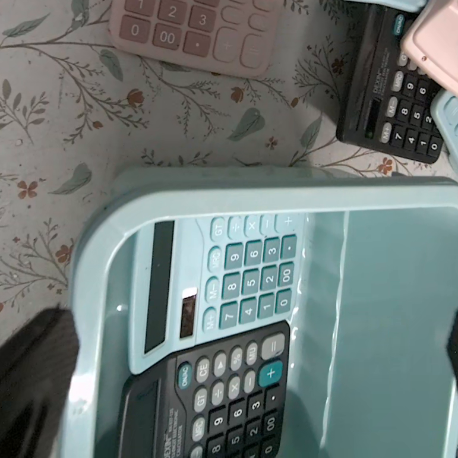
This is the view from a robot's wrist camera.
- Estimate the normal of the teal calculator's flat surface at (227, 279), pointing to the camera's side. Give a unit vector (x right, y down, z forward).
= [0.51, 0.32, -0.80]
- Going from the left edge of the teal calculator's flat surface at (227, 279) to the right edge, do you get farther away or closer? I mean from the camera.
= Farther away.
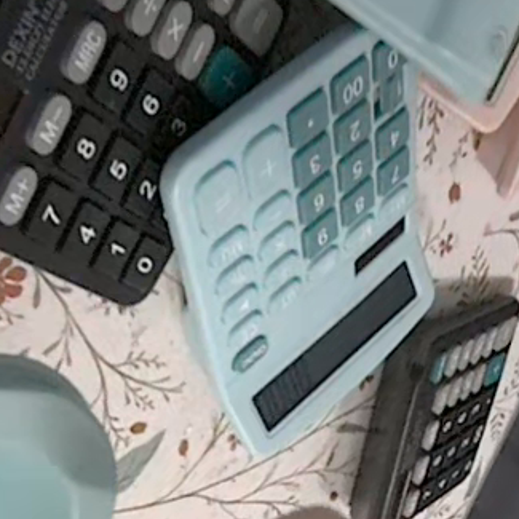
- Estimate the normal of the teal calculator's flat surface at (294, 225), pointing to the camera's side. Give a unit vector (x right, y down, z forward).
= [0.68, 0.48, -0.55]
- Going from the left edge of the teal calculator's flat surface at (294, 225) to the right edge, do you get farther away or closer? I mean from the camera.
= Farther away.
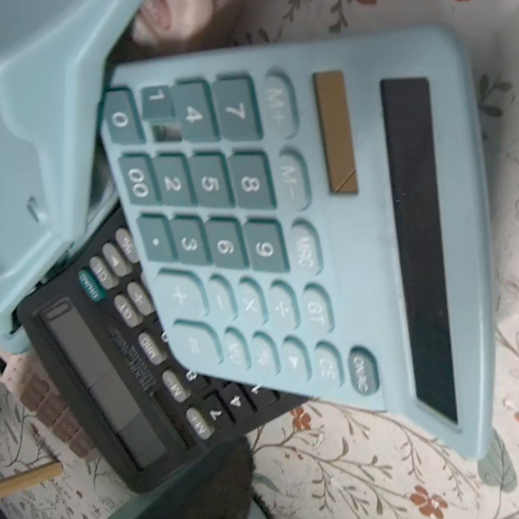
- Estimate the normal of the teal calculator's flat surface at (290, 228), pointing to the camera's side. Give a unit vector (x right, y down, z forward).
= [-0.64, 0.41, -0.65]
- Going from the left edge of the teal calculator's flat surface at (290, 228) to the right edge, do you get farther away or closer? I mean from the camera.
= Closer.
